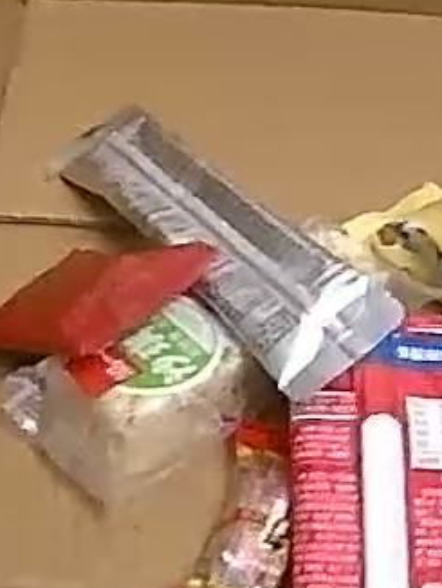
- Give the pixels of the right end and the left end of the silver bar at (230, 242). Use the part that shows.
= (367, 361) and (91, 125)
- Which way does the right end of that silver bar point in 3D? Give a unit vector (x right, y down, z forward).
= [0.53, 0.48, -0.70]
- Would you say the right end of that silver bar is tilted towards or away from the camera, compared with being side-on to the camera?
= towards
